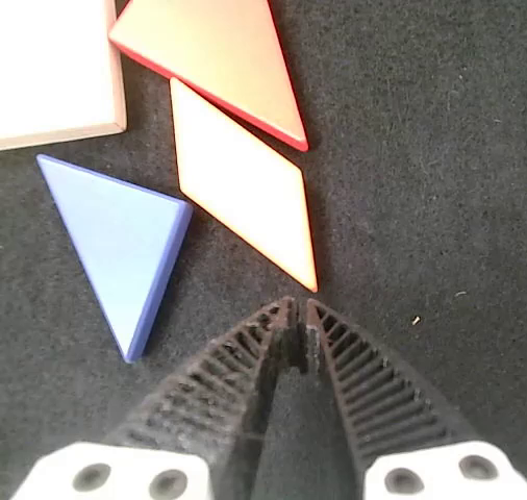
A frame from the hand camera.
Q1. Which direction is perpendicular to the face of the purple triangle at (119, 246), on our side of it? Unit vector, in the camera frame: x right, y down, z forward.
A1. x=-0.14, y=-0.03, z=-0.99

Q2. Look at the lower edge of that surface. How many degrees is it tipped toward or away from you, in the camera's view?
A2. 3 deg toward

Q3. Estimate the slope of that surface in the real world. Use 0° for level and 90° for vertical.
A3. 3 deg

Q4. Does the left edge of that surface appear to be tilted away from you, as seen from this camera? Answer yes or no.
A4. Yes

